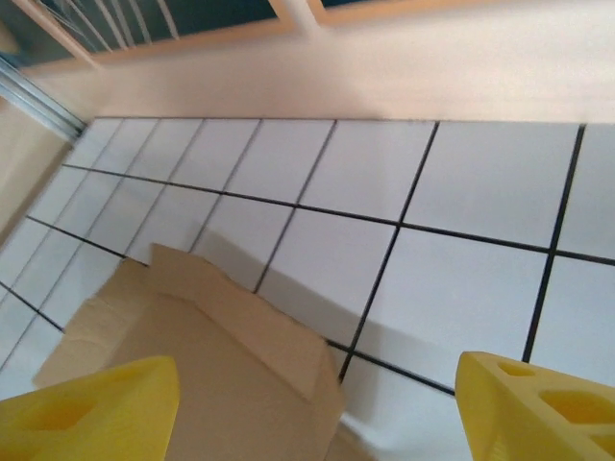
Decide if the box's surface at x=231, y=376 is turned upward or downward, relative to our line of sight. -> up
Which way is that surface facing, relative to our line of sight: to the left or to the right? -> left
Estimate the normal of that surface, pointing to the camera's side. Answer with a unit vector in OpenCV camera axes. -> (-0.45, -0.46, -0.77)
